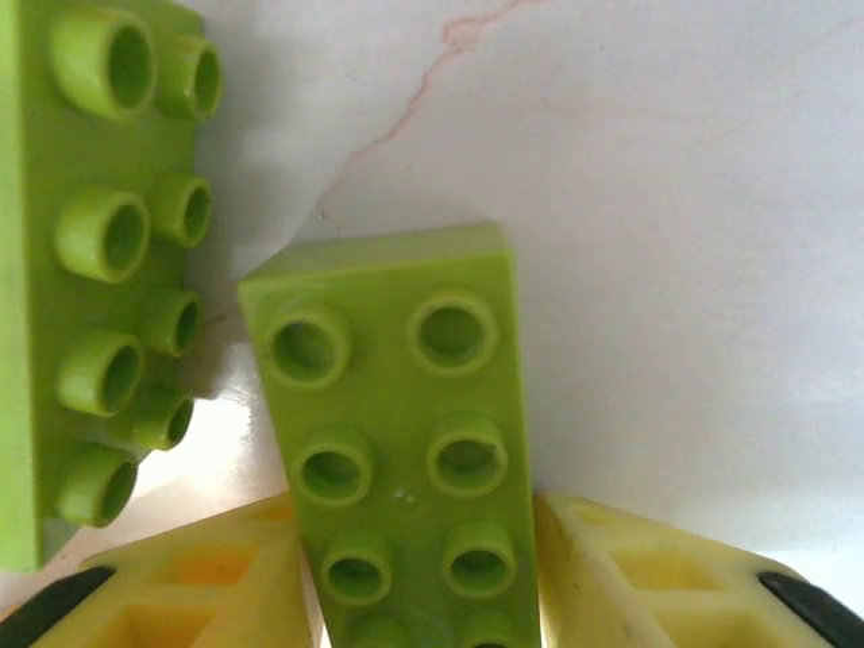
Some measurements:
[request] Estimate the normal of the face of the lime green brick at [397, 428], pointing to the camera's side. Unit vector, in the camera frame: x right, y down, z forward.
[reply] x=0.02, y=0.36, z=-0.93
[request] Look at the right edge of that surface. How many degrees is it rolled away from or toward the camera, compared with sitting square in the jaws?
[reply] away by 1°
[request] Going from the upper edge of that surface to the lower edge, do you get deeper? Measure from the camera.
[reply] yes
